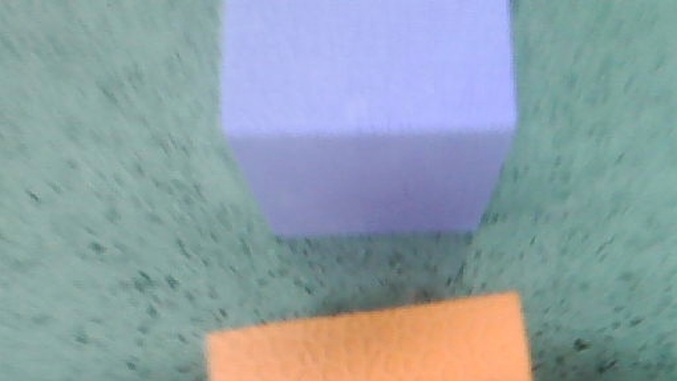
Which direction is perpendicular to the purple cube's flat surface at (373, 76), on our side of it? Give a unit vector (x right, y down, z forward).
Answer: [-0.07, -0.36, -0.93]
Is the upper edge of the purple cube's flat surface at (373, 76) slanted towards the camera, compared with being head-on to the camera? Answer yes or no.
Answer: No
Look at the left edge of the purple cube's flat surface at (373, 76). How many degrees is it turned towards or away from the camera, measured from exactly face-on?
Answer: 1 deg away from the camera
